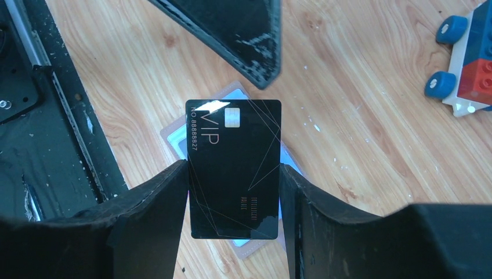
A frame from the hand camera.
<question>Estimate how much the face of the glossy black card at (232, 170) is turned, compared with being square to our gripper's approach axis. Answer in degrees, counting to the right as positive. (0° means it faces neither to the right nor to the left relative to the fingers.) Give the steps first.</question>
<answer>Normal (right, down, forward): x=0.02, y=0.17, z=-0.99
Fingers: x=0.00, y=-0.77, z=0.64
Result: 2</answer>
